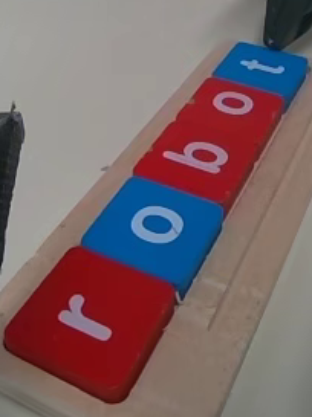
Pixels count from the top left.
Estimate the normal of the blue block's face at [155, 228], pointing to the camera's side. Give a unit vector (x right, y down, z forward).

x=0.03, y=-0.72, z=-0.70

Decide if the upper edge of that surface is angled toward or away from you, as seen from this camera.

Away from me.

